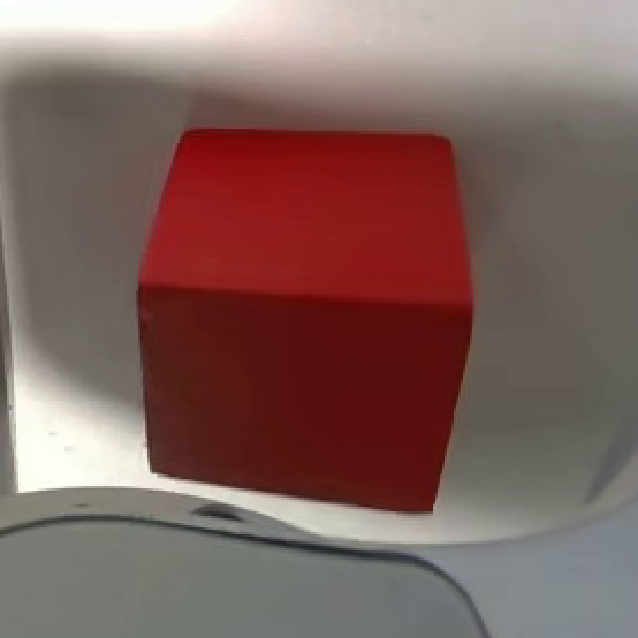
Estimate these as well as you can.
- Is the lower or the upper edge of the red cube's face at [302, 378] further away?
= the lower edge
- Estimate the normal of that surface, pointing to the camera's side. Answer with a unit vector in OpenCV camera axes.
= (0.00, 0.59, -0.81)
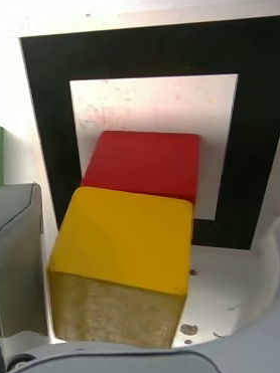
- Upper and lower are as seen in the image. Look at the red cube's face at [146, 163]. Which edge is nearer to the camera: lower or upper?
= the lower edge
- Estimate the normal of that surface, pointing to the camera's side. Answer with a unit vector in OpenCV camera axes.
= (0.04, -0.79, -0.61)
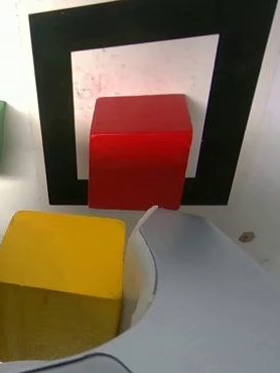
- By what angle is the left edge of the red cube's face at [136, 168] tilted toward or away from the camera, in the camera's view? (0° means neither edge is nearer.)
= 1° toward the camera
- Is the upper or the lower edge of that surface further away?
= the lower edge
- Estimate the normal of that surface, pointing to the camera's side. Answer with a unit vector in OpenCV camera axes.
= (0.02, 0.55, -0.84)
